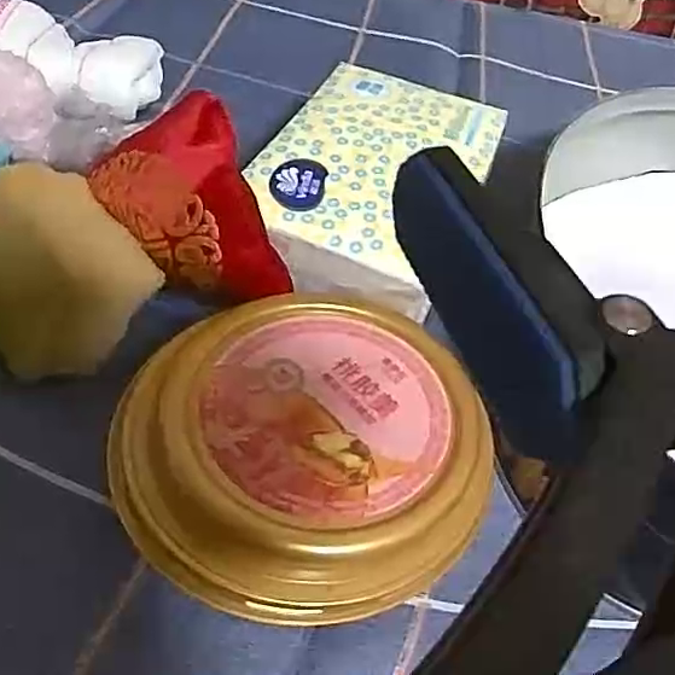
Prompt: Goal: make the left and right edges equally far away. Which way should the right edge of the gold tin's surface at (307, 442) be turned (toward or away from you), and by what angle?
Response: Turn it toward me by 14°.

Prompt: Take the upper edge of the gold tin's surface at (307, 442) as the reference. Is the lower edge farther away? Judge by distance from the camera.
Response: No.

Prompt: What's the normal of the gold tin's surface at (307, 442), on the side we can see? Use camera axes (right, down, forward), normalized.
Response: [0.21, -0.61, -0.76]

